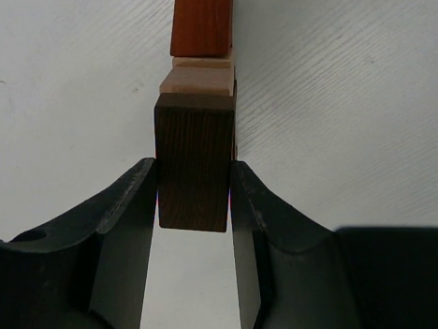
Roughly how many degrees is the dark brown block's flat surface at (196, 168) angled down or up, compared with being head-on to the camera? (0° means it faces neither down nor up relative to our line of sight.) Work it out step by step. Normal (right, down, forward): (-0.07, 0.48, -0.87)
Result: down by 30°
